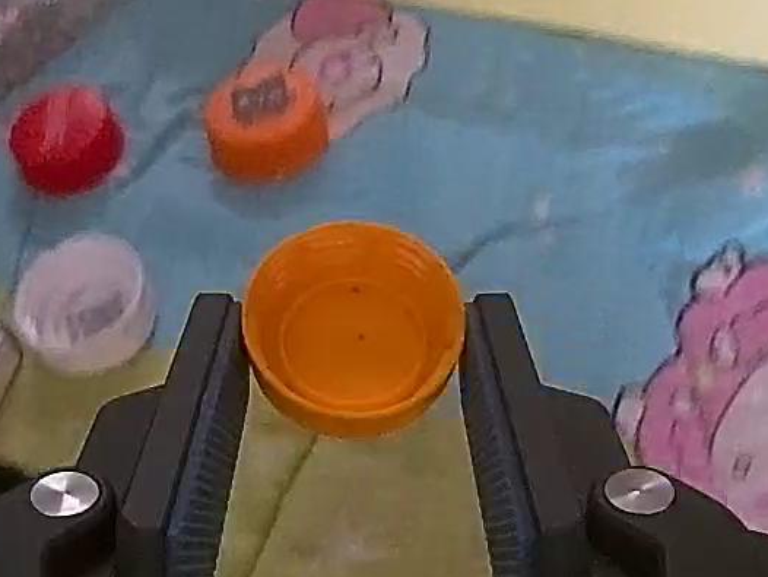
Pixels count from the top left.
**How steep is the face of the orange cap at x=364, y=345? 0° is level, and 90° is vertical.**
7 degrees

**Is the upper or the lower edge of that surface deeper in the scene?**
upper

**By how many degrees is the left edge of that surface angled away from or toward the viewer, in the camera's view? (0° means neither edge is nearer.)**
away by 5 degrees

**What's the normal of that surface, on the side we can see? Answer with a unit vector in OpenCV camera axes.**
(-0.06, -0.46, -0.89)

